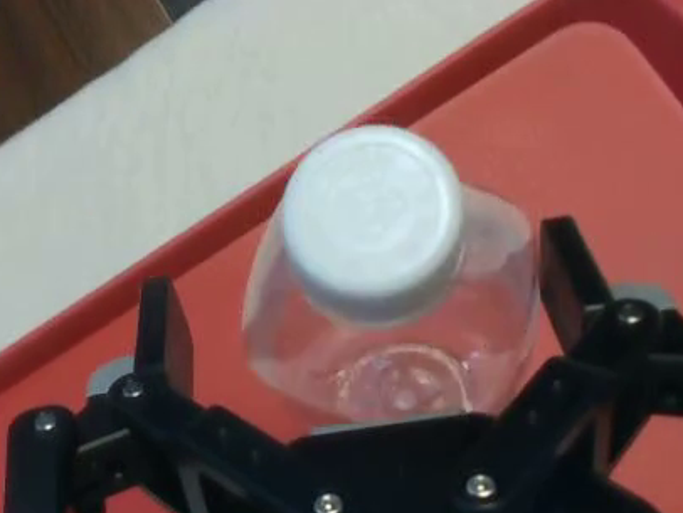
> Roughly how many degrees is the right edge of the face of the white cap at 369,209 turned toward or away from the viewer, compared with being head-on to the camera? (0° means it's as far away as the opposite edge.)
toward by 3 degrees
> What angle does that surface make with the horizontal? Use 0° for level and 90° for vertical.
1 degree
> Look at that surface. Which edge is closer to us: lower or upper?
lower
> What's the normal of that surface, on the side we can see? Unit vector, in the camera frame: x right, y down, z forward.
x=-0.08, y=-0.30, z=-0.95
